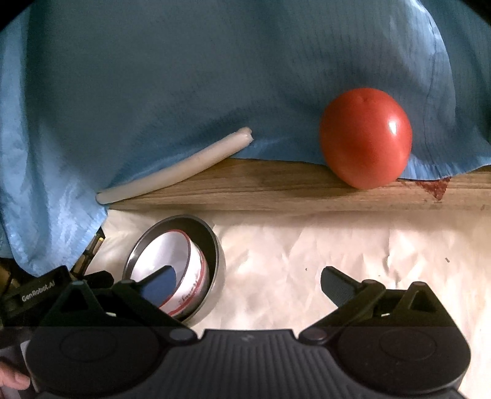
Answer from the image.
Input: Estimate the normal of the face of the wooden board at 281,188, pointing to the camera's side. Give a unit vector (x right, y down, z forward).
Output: x=-0.39, y=-0.53, z=-0.75
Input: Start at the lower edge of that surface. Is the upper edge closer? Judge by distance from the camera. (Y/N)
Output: N
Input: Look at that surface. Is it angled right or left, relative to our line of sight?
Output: Left.
